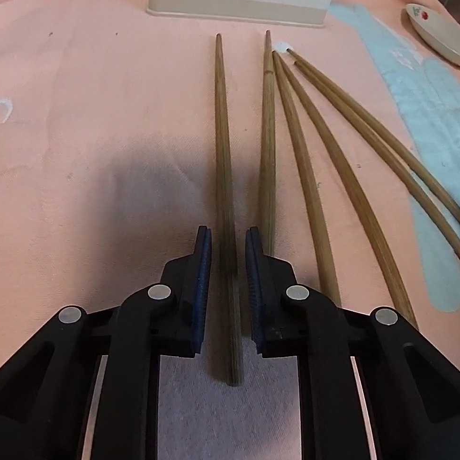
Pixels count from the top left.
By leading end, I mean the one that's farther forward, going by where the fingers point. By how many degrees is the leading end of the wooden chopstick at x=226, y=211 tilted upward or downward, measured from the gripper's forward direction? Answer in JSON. {"direction": "up", "degrees": 39}
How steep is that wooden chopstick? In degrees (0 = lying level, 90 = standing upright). 0°
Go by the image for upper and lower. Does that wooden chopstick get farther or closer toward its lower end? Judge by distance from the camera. closer
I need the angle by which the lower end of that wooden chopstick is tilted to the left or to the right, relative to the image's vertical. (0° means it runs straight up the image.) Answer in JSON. {"direction": "right", "degrees": 3}
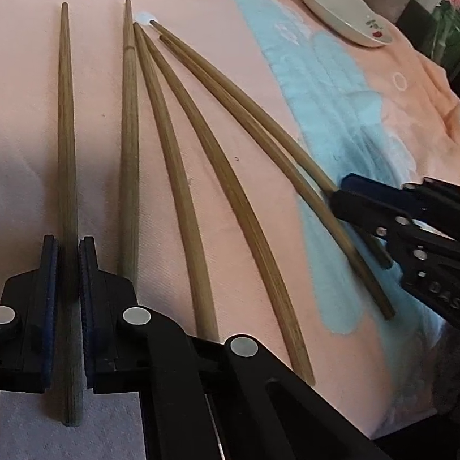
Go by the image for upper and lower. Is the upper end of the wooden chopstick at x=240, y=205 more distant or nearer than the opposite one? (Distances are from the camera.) more distant
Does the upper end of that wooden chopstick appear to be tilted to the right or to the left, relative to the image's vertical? left
